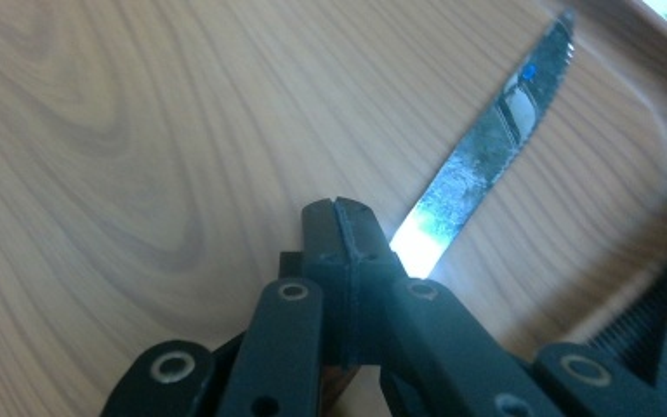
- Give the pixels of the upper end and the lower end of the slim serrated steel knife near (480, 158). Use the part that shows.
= (583, 15) and (400, 269)
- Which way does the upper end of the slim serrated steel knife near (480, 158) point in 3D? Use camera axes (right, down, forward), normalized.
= [0.59, -0.80, 0.12]
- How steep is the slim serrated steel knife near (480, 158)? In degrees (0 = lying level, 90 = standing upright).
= 0 deg
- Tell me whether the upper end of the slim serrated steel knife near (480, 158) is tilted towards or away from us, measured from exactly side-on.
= away
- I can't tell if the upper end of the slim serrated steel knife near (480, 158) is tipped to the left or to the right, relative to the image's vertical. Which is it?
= right
